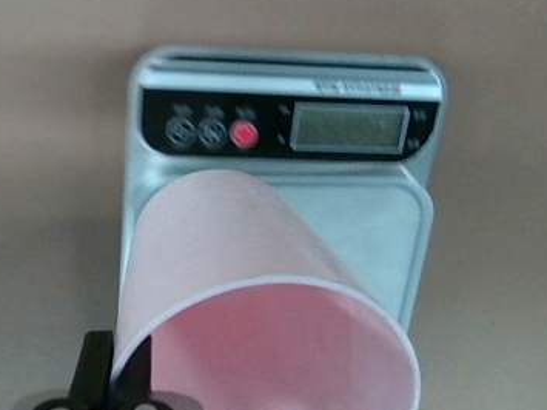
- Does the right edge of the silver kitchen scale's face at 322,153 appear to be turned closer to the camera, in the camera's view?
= No.
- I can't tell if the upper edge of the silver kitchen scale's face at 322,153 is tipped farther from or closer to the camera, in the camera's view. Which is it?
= Closer to the camera.
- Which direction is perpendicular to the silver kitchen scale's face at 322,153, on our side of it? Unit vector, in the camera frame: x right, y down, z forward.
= (0.25, 0.42, -0.87)
